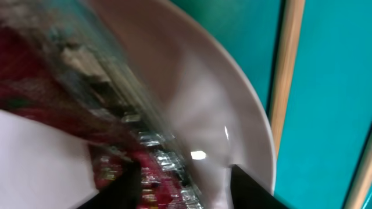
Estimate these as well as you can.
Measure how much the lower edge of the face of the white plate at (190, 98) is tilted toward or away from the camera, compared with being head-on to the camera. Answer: Away by 19°
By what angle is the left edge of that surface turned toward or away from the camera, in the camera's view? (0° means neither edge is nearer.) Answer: Toward by 4°
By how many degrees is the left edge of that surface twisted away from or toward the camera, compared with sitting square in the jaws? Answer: Toward by 3°
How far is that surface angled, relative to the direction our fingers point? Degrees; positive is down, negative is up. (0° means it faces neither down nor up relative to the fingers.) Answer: -6
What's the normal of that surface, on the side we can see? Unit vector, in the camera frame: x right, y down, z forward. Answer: (0.05, 0.35, -0.94)
